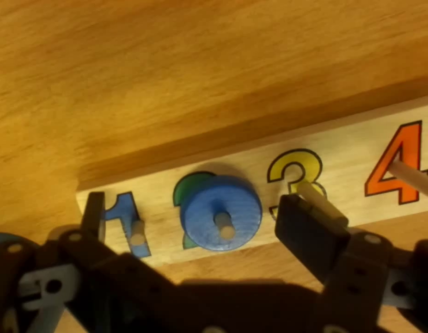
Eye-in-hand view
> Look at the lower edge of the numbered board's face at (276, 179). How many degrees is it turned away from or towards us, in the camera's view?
Away by 29°.
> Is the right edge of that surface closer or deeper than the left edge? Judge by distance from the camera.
Deeper.
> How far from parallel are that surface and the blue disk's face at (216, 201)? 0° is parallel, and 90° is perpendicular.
3°.
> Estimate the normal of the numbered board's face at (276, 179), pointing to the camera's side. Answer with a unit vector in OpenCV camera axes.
x=0.19, y=0.42, z=-0.89
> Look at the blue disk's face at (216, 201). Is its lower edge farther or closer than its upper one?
Farther.
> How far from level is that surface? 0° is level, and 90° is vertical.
1°.
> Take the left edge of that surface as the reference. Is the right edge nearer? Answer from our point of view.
No.
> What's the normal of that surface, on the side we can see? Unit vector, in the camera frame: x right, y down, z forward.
x=0.20, y=0.37, z=-0.91
